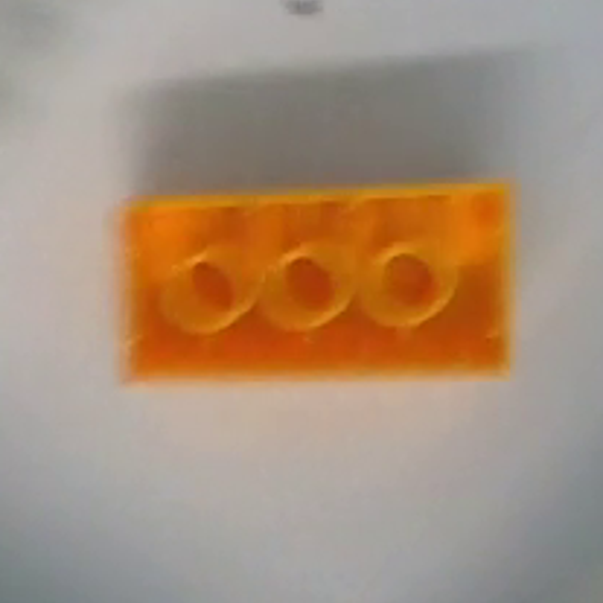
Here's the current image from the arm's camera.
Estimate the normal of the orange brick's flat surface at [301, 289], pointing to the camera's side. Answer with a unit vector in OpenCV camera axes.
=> x=0.01, y=0.07, z=-1.00
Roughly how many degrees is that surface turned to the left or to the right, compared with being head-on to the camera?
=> Right by 1 deg.
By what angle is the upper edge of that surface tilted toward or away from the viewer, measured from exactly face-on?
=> Toward by 3 deg.
